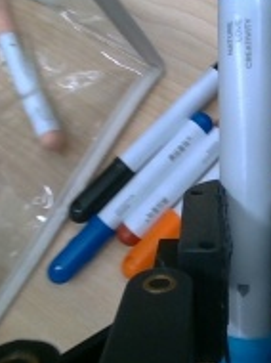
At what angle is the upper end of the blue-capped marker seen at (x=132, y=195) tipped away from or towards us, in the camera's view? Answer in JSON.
{"direction": "towards", "degrees": 5}
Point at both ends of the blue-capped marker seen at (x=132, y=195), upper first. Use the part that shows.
(x=207, y=115) and (x=51, y=280)
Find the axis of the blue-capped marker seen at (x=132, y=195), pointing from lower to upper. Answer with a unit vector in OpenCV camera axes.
x=0.68, y=-0.73, z=-0.05
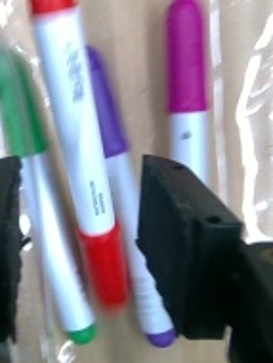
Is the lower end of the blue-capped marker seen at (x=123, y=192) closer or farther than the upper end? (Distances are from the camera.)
Farther
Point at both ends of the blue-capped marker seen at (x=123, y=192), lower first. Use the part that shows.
(x=154, y=348) and (x=94, y=47)
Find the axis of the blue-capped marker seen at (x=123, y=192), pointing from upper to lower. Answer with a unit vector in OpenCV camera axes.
x=0.18, y=0.96, z=0.20
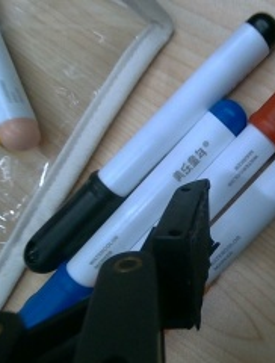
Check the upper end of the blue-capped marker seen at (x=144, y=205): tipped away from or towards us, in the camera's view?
Towards
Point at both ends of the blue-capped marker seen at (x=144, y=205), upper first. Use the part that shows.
(x=238, y=105) and (x=30, y=327)
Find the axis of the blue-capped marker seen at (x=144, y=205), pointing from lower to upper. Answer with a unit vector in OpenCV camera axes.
x=0.64, y=-0.72, z=-0.25
